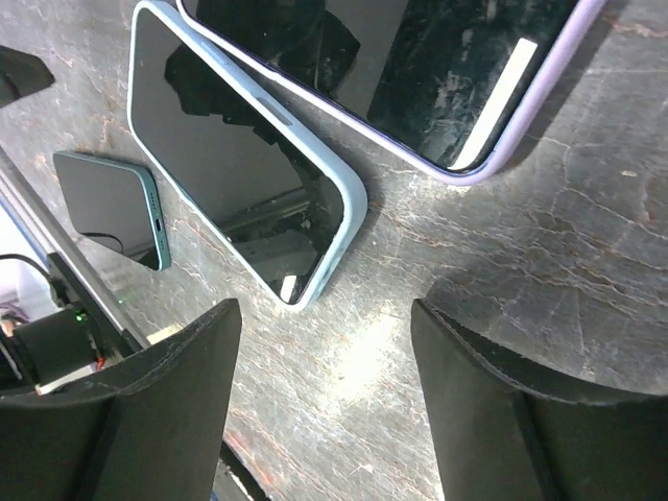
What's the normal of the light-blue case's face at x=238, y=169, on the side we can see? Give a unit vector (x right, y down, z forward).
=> x=-0.65, y=0.32, z=-0.69
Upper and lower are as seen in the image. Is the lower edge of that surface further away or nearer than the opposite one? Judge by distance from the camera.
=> further away
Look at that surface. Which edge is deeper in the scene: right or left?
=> left
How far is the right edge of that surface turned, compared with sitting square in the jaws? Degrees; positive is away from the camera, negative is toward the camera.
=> -41
